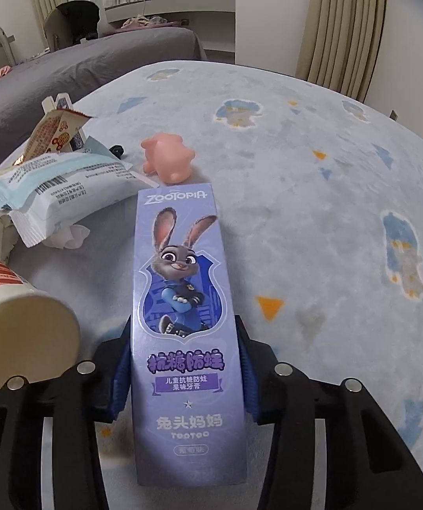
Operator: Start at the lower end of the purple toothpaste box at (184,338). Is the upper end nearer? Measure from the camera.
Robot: nope
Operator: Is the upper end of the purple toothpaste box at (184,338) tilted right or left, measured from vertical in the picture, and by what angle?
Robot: left by 4°
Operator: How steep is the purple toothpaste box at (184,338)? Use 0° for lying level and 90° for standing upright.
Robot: 0°
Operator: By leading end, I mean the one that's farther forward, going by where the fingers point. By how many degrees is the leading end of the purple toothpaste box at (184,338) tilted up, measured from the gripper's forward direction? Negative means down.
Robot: 47
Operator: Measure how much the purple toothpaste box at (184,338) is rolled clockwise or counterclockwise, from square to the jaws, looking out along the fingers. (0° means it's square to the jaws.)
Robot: counterclockwise by 5°
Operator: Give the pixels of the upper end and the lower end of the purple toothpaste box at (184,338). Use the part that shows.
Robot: (174,185) and (195,488)
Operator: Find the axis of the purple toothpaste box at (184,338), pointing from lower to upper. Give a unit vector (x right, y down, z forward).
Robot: [-0.12, -0.85, 0.51]
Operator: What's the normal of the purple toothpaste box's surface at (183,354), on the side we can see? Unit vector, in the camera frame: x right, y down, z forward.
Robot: [0.04, -0.51, -0.86]
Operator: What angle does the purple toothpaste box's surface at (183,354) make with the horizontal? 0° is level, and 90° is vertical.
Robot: 0°
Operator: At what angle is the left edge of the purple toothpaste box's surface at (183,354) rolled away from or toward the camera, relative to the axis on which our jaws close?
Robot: away from the camera by 4°
